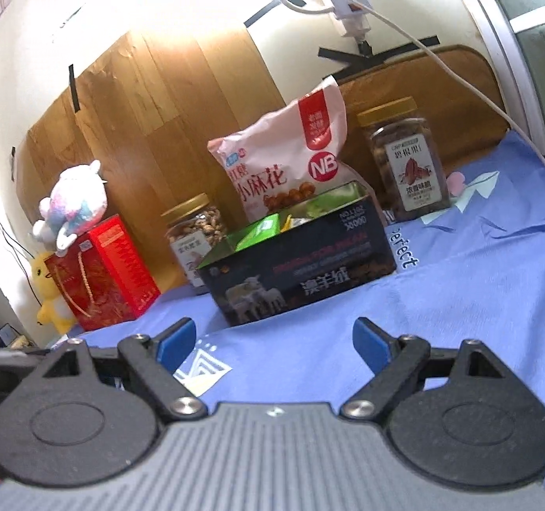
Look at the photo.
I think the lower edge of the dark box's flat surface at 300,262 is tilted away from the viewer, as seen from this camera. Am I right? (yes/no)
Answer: yes
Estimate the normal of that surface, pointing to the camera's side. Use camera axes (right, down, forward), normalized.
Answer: x=-0.13, y=0.35, z=-0.93
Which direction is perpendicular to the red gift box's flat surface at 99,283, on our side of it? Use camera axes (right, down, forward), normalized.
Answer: x=-0.14, y=0.40, z=-0.91
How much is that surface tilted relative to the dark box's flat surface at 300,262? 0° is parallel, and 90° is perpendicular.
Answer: 3°
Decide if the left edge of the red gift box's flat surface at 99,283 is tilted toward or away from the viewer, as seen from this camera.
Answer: away
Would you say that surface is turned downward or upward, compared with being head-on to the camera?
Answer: down
